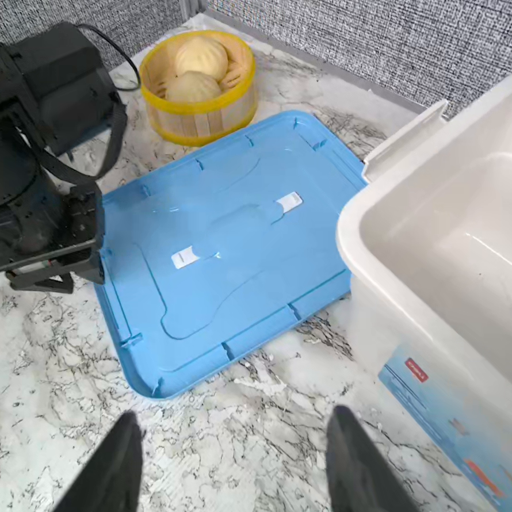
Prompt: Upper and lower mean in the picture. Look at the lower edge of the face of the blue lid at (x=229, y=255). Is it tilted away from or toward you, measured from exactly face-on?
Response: Toward me.

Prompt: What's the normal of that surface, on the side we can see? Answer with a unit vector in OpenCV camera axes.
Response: (-0.04, -0.50, -0.86)

